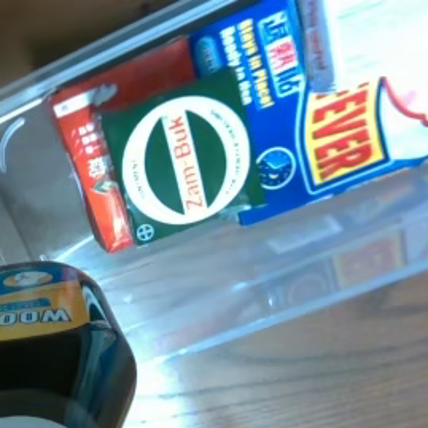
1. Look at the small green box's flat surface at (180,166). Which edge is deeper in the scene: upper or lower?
Lower
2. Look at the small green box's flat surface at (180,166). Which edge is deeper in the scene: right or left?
Right
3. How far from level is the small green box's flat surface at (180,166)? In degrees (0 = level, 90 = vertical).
1 degree
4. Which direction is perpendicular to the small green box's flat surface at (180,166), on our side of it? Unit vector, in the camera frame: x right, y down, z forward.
x=0.31, y=0.24, z=-0.92
